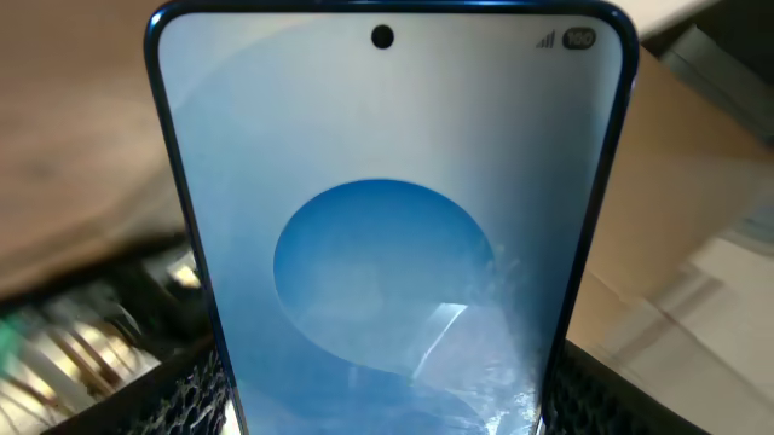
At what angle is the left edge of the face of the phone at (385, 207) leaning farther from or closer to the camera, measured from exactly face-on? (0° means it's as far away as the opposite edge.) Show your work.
Normal (right, down, forward): [-0.05, 0.38, -0.92]
Result: 4 degrees farther from the camera.
